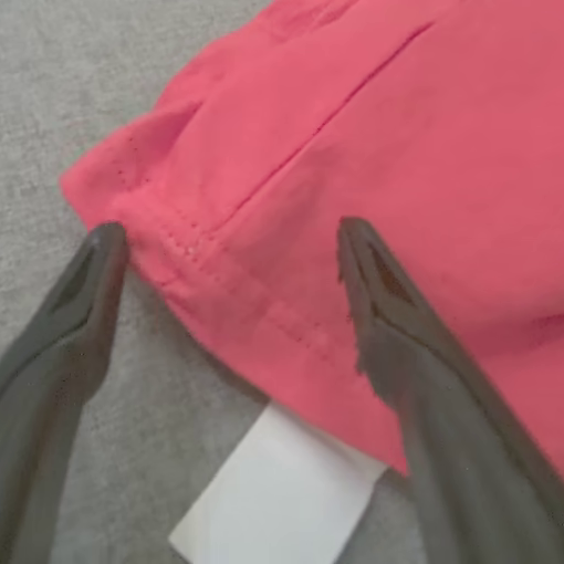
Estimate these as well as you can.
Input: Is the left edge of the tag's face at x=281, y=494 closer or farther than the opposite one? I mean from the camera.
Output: closer
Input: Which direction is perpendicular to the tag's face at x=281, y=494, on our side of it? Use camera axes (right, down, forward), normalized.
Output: (0.26, -0.36, -0.90)
